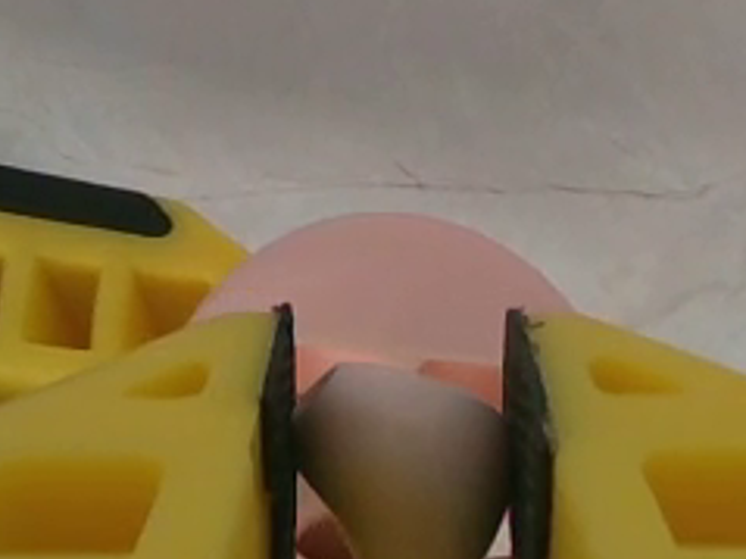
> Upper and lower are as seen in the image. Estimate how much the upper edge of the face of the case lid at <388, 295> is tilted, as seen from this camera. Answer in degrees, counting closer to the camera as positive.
-40
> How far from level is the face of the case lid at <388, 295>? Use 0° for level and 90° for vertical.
51 degrees.
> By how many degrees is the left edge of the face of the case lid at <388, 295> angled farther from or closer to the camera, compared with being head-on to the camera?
3 degrees closer.
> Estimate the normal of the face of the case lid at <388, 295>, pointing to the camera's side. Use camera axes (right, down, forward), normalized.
(0.03, -0.66, -0.75)
